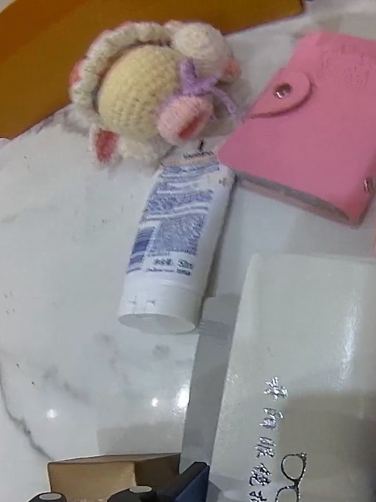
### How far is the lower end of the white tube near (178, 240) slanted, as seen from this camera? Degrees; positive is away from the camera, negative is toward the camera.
-28

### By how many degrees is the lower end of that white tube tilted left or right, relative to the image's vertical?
Left by 15 degrees

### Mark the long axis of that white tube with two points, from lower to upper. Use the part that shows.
(155, 334) and (206, 148)

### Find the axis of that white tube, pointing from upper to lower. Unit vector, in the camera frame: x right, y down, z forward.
(-0.21, 0.88, -0.44)

